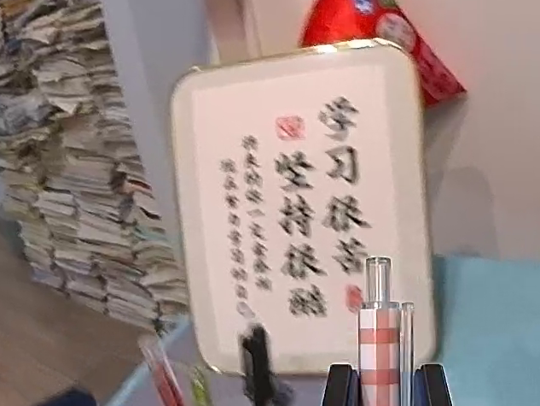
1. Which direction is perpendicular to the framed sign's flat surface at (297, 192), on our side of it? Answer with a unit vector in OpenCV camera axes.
[-0.32, 0.05, -0.95]
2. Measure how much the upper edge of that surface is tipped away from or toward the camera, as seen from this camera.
toward by 2°
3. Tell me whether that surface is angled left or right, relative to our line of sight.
left
